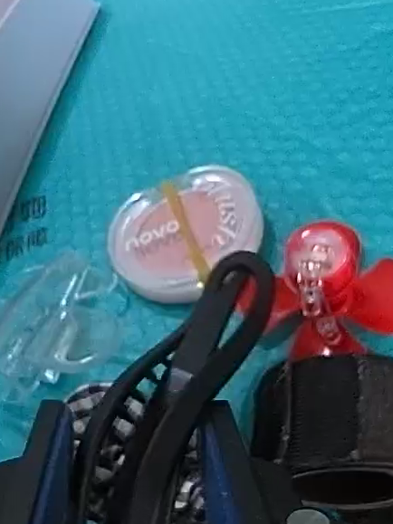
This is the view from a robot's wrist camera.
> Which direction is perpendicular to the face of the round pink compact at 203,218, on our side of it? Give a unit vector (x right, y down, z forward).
(-0.38, -0.52, -0.77)
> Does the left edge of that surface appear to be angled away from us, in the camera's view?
Yes.
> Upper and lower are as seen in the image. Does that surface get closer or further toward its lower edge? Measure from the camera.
Closer.
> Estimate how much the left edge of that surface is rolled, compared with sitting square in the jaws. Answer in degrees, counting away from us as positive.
28
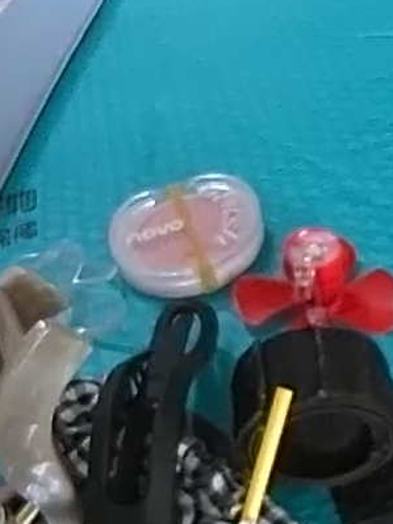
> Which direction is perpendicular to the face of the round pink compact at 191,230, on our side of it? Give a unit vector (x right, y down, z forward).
(-0.25, -0.67, -0.70)
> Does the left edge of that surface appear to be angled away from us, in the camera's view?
Yes.
